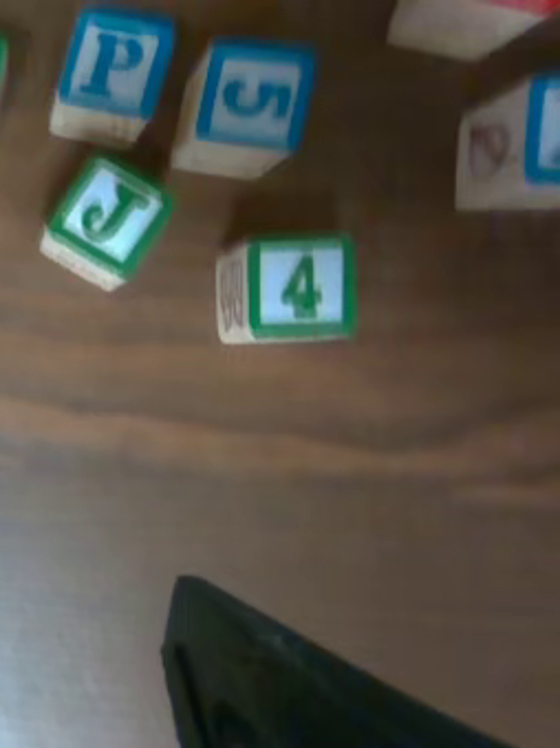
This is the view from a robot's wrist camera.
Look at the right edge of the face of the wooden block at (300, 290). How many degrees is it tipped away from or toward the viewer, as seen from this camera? away by 21 degrees
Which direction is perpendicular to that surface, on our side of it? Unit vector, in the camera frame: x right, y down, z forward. x=0.33, y=-0.01, z=-0.94
